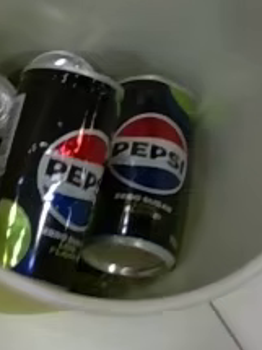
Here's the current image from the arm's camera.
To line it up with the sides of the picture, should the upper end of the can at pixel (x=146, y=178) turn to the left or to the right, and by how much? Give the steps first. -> Ends: upper (x=163, y=75); lower (x=129, y=278)
Result: turn it left by 9 deg
